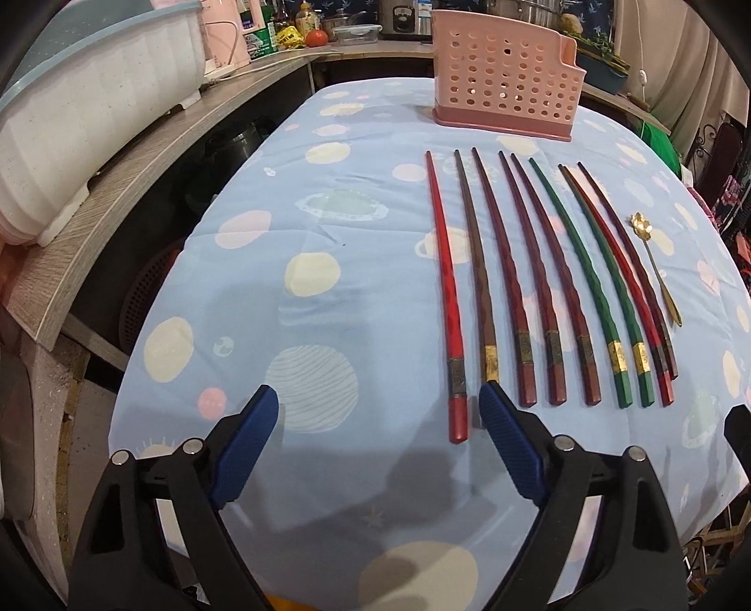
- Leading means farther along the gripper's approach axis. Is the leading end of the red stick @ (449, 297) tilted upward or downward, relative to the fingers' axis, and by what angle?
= up by 43°
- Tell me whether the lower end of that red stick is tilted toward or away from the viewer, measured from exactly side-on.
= toward
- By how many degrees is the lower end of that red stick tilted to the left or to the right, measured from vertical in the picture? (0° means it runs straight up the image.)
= right by 6°
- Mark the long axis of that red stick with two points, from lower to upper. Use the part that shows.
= (459, 444) and (427, 151)
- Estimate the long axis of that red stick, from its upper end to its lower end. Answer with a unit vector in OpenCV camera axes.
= (-0.05, 0.85, -0.53)
